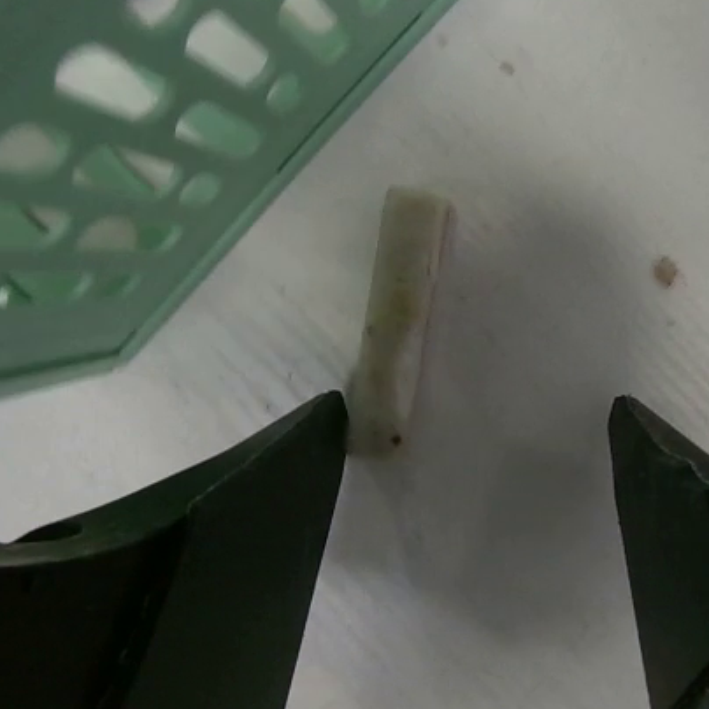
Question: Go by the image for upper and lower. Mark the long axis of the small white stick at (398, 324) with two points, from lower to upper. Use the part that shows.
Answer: (370, 457) and (426, 191)

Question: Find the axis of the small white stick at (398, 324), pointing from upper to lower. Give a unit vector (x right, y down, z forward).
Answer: x=-0.19, y=0.95, z=0.23

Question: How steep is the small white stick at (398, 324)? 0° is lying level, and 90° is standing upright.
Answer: 3 degrees

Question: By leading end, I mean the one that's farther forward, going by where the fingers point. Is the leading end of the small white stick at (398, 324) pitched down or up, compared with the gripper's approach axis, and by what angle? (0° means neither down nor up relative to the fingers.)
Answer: up by 48 degrees

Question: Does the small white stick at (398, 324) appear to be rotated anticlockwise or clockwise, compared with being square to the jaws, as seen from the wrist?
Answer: clockwise

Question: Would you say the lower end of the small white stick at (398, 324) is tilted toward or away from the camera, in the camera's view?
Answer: away

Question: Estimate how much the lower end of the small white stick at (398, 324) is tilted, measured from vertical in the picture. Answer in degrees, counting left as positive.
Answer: 12

